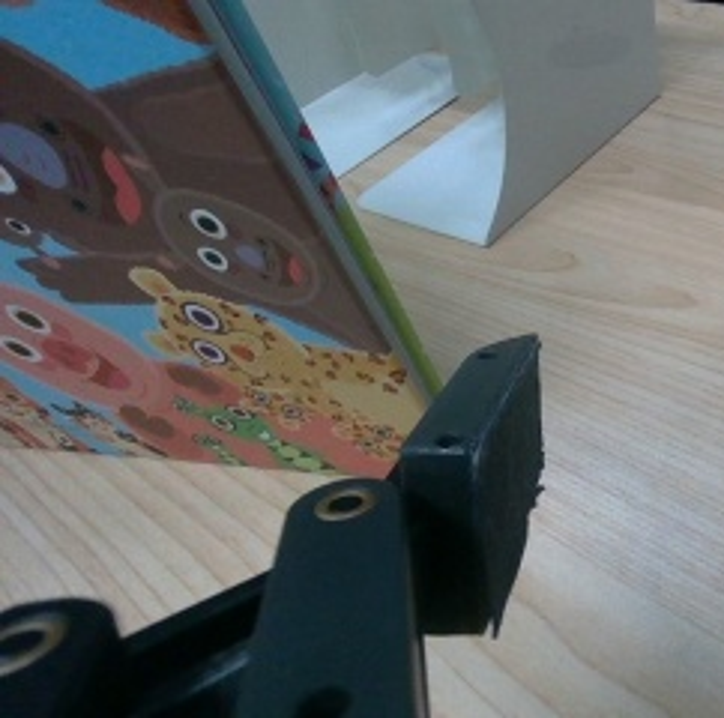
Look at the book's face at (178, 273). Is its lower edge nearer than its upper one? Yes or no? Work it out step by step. Normal (right, down, forward): x=-0.40, y=0.73, z=-0.56
Result: no
